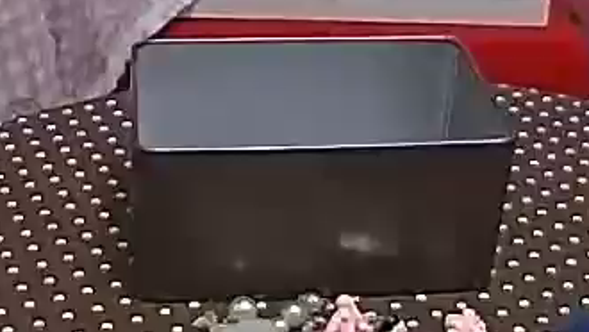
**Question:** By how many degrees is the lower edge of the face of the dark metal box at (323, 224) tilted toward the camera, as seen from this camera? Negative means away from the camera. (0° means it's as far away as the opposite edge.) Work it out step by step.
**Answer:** Normal (right, down, forward): x=0.12, y=0.51, z=-0.85
Result: -34

